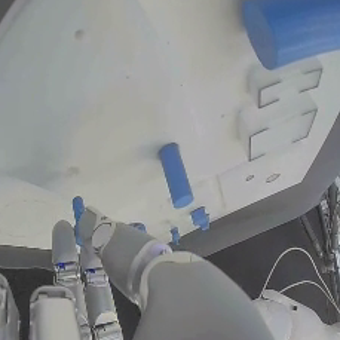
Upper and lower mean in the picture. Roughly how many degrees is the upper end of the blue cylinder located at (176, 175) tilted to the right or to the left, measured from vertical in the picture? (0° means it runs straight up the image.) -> To the left by 18°
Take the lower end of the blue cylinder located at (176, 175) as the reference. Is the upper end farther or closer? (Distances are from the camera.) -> Farther
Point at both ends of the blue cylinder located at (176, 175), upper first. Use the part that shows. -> (166, 145) and (186, 205)
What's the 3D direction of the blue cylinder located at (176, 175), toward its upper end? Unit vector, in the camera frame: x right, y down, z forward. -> x=-0.31, y=-0.78, z=0.54
